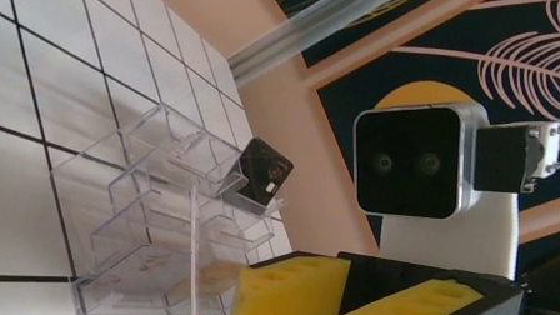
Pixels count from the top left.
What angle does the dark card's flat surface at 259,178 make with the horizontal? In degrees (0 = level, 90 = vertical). 48 deg
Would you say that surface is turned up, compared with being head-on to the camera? No
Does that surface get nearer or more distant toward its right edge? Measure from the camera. More distant
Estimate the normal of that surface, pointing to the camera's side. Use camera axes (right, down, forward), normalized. (0.83, 0.38, -0.42)
